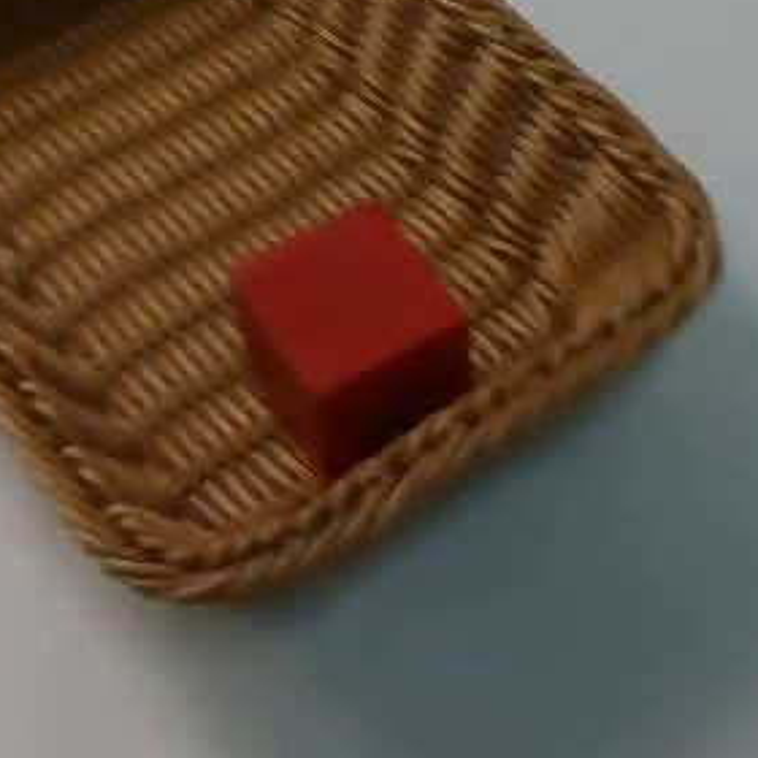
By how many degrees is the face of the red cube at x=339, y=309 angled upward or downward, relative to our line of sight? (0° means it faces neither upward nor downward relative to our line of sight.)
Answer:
35 degrees upward.
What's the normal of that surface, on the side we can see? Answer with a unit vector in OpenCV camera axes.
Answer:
(-0.04, -0.53, -0.84)
